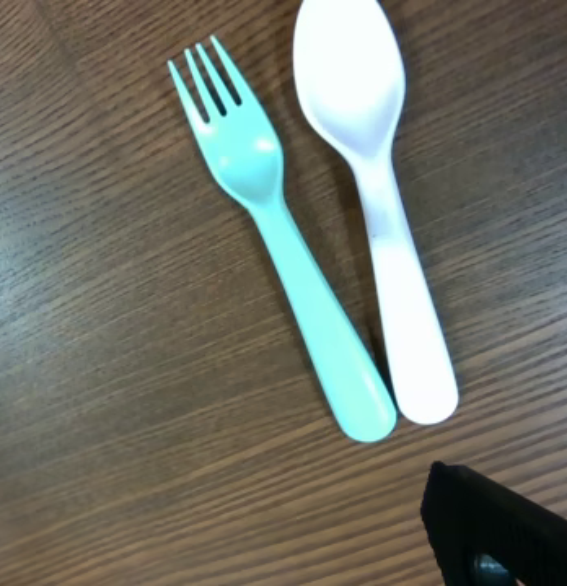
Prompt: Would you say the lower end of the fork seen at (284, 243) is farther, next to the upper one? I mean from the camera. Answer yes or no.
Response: yes

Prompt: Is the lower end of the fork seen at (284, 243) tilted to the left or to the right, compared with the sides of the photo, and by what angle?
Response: right by 26 degrees

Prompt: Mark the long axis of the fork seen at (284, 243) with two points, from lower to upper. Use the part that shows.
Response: (378, 440) and (189, 47)

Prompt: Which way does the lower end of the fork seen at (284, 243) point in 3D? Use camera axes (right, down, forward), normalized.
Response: x=0.42, y=0.87, z=0.28

